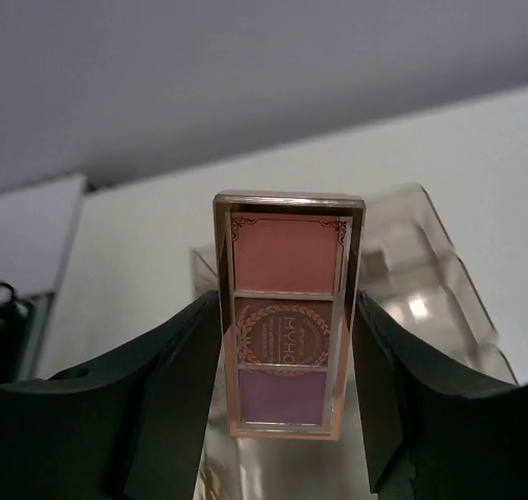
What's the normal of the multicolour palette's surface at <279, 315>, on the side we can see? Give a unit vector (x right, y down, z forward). x=-0.08, y=0.41, z=-0.91
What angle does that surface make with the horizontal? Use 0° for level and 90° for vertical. 58 degrees
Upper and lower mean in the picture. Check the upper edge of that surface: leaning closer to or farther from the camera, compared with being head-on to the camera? closer
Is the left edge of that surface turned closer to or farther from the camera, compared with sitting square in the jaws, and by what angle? closer by 1 degree
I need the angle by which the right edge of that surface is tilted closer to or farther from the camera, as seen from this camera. closer by 3 degrees
